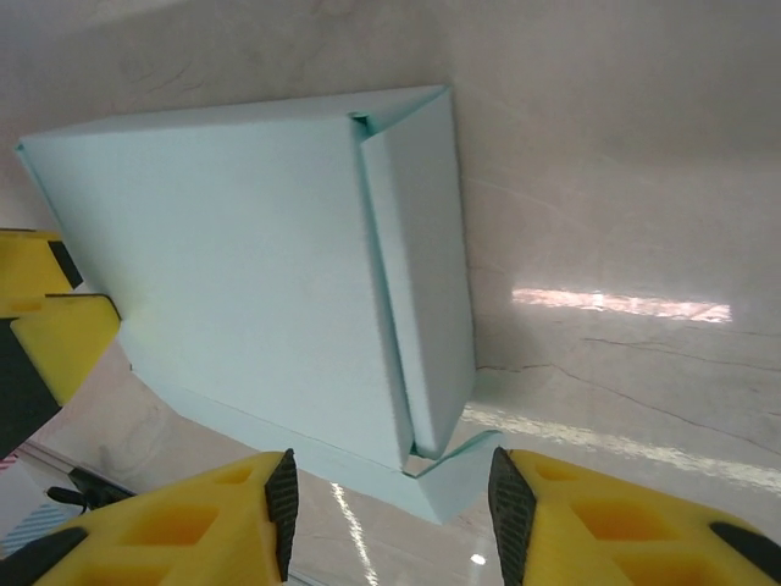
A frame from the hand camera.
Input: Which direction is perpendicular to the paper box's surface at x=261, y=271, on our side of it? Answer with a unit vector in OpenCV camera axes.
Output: (-0.49, 0.48, -0.73)
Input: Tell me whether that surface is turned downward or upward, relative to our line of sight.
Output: Downward
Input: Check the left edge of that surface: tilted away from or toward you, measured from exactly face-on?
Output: Away from me
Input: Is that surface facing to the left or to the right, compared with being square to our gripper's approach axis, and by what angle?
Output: 30° to the left
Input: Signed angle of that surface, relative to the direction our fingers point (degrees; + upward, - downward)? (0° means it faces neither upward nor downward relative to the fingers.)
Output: -7
